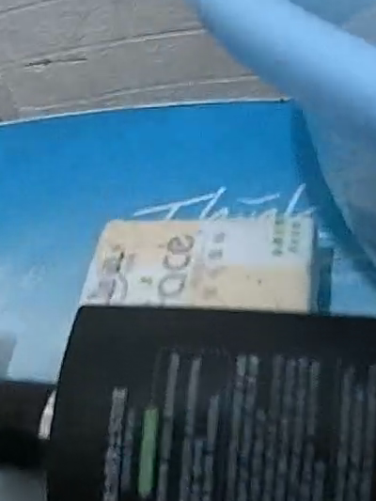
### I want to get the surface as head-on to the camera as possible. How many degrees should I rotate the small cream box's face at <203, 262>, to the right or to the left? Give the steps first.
Normal (right, down, forward): [-0.22, -0.67, -0.71]
Result: turn it to the right by 16 degrees

